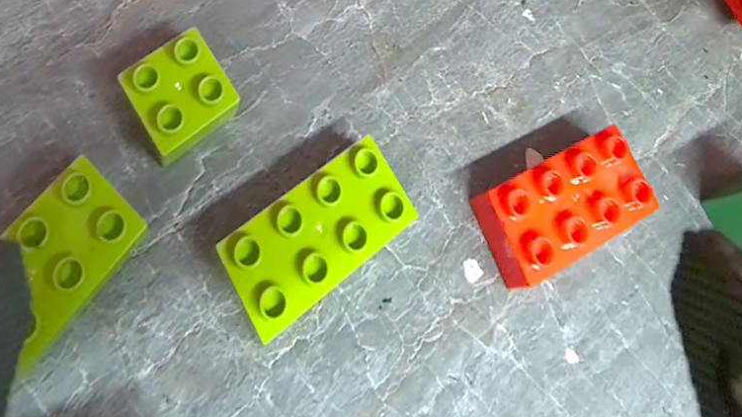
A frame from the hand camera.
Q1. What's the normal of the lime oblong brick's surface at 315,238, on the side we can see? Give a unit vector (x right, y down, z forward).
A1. x=0.24, y=-0.14, z=-0.96

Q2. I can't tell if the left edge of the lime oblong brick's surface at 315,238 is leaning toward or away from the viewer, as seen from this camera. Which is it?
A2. Toward the viewer.

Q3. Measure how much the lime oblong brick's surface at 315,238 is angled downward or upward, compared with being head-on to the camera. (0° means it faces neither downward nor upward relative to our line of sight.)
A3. 6° upward.

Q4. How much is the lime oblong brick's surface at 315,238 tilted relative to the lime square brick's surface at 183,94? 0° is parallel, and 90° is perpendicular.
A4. 1°.

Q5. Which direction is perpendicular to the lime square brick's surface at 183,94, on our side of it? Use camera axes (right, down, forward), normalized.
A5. x=0.25, y=-0.13, z=-0.96

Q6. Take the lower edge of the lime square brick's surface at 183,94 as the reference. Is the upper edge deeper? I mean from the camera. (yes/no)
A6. Yes.

